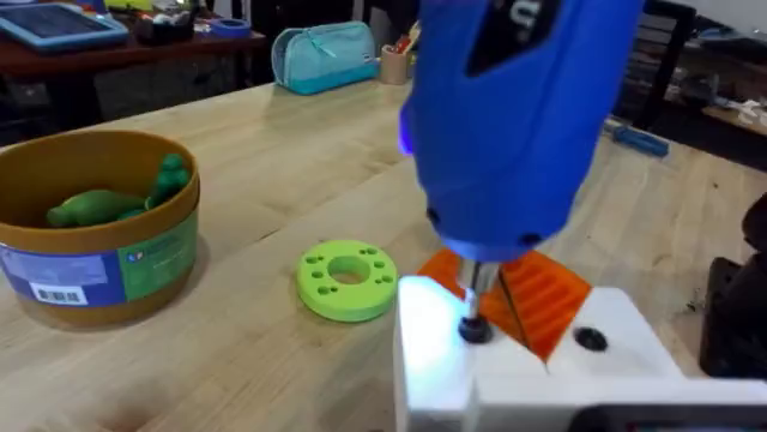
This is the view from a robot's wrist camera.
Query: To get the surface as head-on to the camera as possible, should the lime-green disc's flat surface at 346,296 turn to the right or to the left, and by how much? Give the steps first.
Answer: Normal (right, down, forward): x=0.15, y=-0.79, z=-0.60
Result: turn it 7° left
